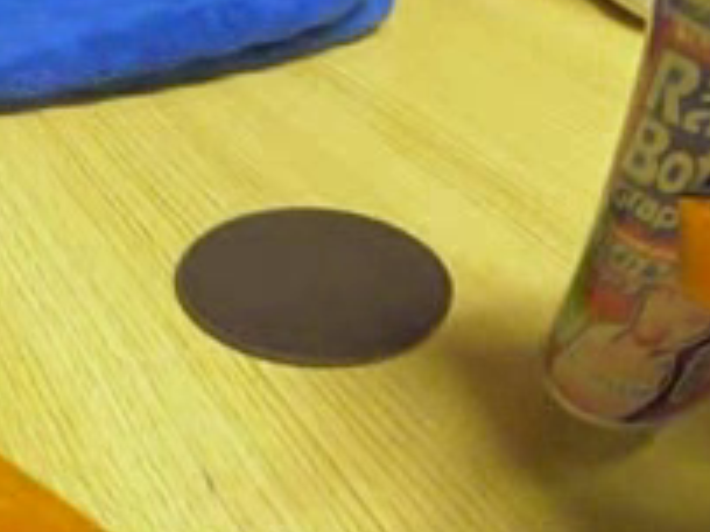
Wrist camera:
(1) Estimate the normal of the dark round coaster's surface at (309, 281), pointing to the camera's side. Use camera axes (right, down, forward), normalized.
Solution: x=0.19, y=-0.78, z=-0.59
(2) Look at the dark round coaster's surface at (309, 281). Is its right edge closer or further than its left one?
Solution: Further
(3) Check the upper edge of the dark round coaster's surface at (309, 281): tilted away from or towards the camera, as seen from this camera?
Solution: Away
